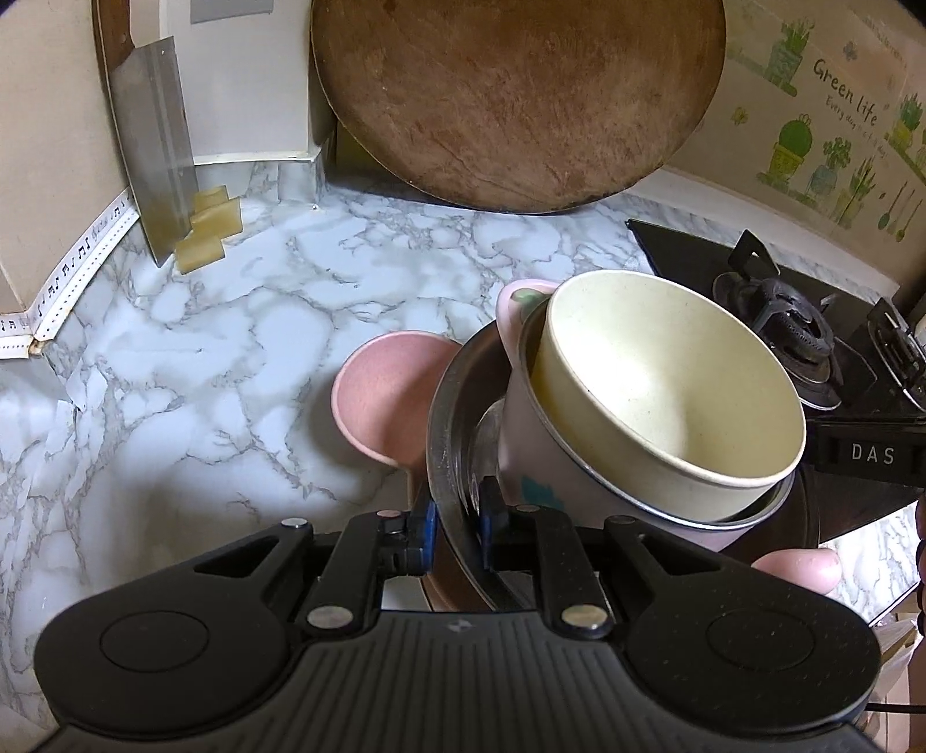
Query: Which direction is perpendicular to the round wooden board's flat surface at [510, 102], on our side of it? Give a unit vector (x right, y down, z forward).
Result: x=0.12, y=0.81, z=-0.57
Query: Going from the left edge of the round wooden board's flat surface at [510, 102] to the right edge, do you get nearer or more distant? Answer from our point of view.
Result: More distant.
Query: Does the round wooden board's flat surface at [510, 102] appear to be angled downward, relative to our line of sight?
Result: Yes.
